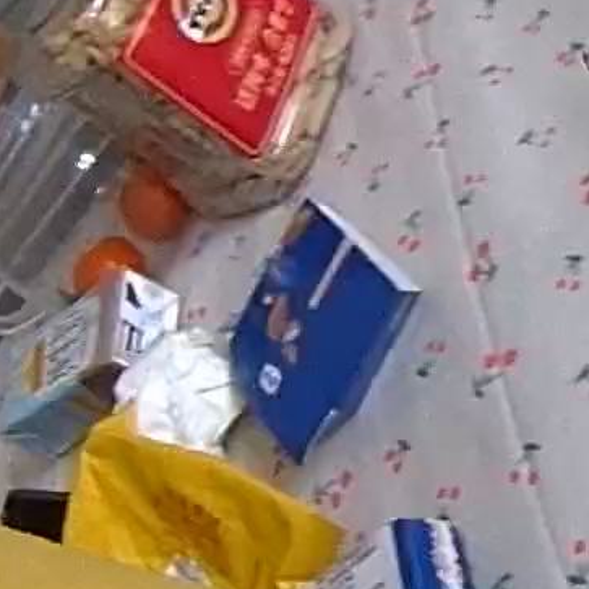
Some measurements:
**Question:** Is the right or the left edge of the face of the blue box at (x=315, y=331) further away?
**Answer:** the left edge

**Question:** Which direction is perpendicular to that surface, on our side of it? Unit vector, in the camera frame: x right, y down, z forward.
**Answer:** [-0.78, -0.38, -0.50]

